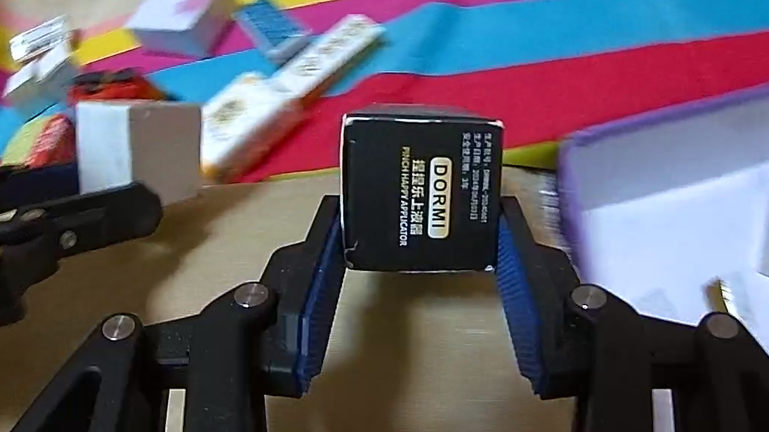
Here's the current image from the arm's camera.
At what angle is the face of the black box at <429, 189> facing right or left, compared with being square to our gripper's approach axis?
2 degrees left

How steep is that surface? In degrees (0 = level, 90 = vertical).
37 degrees

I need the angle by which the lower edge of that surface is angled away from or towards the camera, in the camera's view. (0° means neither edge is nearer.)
8 degrees away from the camera

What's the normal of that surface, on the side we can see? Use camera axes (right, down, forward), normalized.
(-0.11, 0.20, -0.97)

